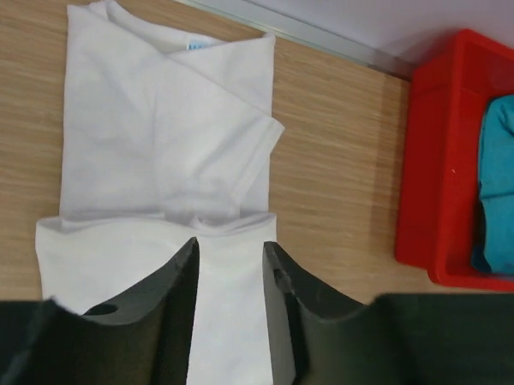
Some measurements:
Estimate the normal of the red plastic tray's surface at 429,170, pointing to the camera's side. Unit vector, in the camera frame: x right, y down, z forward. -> [-0.96, -0.16, -0.25]
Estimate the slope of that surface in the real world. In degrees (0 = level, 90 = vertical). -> 82°
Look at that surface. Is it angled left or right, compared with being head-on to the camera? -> Left
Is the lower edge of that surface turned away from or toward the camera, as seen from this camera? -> Toward
